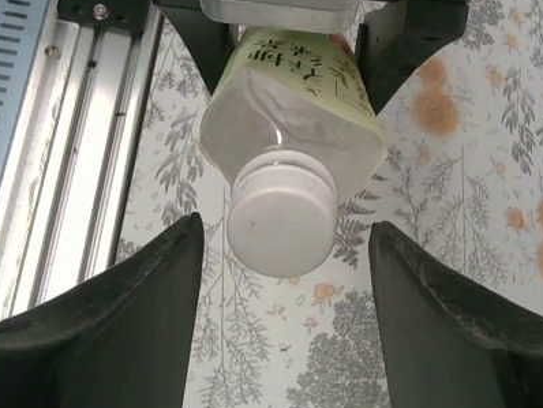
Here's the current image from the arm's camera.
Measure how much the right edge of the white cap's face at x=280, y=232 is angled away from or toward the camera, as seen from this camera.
1° toward the camera.
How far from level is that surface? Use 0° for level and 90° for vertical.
39°.
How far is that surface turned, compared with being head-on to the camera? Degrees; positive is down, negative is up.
30
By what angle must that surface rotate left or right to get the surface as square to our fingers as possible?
Turn it 1° left.
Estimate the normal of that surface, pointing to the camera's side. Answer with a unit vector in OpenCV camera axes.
(-0.03, 0.46, -0.89)
